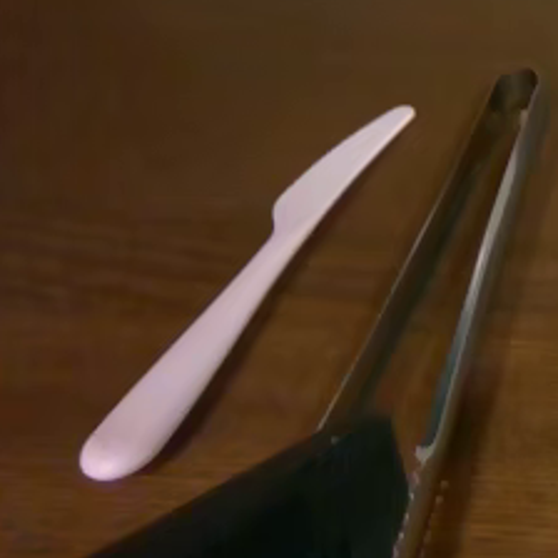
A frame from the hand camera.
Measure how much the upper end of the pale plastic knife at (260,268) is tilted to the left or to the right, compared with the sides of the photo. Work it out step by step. Ends: upper (392,97); lower (97,480)
Result: 38° to the right.
